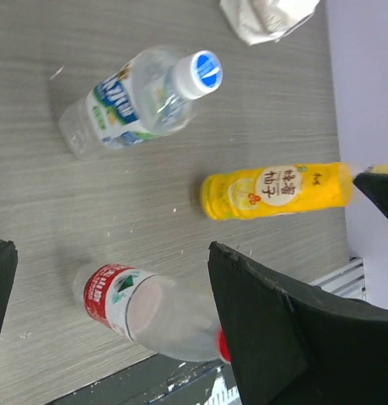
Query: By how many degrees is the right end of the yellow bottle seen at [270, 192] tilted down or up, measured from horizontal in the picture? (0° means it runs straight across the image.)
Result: up by 6 degrees
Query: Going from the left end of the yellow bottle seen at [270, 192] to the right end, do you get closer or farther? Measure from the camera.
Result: closer
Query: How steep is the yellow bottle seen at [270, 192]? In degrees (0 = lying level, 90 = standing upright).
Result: 80 degrees
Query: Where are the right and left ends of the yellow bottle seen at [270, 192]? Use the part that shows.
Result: [353, 183] and [200, 199]
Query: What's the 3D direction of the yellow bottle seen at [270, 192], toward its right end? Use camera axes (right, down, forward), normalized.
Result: x=0.81, y=-0.08, z=-0.58
